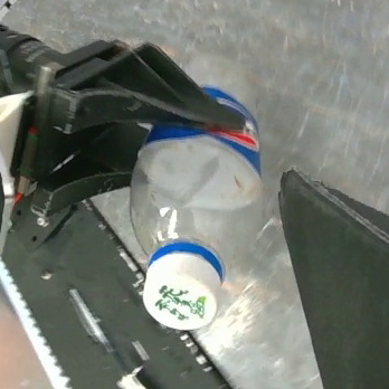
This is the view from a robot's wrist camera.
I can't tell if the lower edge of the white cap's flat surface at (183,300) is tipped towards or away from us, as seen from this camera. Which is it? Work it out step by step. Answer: Normal (right, down, forward): (-0.14, 0.48, -0.87)
Result: Away
